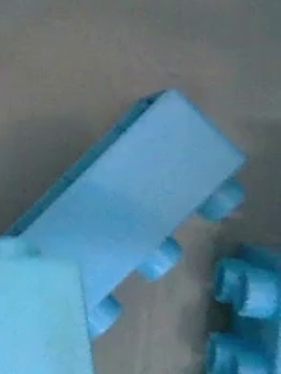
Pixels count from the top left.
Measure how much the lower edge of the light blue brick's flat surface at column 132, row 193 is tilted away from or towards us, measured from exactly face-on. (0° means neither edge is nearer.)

2 degrees towards us

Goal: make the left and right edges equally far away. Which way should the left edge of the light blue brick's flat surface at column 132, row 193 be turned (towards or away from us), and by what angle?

turn it 6 degrees away from us

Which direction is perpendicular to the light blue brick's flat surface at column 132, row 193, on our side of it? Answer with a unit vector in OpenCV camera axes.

x=0.11, y=-0.04, z=-0.99

